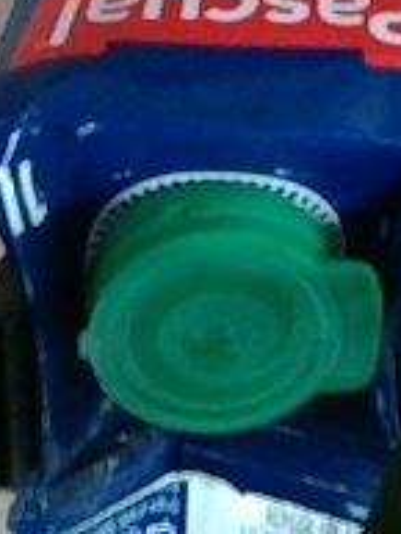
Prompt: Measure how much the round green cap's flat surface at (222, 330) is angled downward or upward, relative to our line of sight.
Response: 39 deg downward.

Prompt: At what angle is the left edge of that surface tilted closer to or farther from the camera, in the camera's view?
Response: 1 deg farther from the camera.

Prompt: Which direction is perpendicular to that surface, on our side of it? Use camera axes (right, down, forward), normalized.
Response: [-0.03, 0.59, -0.81]

